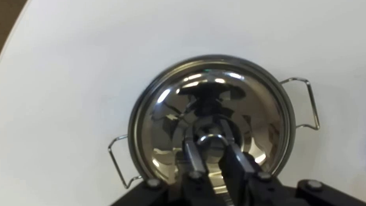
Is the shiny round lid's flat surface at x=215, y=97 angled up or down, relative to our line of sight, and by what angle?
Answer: down by 10 degrees
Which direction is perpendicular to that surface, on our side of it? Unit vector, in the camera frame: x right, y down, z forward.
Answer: [0.04, 0.19, -0.98]
